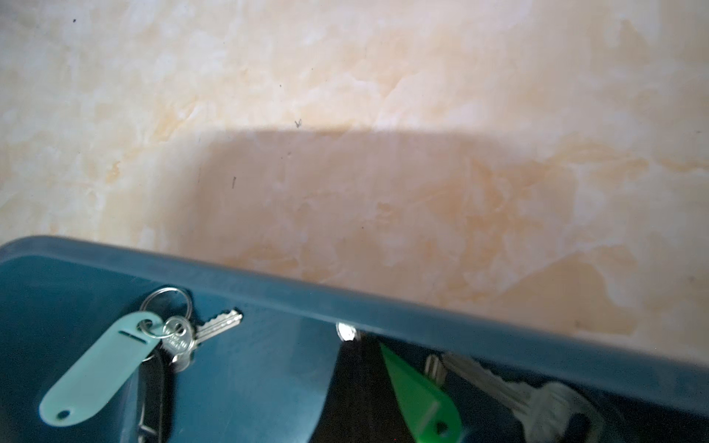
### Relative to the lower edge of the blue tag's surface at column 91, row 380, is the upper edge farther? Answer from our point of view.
no

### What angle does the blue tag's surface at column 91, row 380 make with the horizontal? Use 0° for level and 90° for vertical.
57°

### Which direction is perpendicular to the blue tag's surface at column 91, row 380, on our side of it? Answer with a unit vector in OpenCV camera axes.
[0.65, 0.09, -0.75]

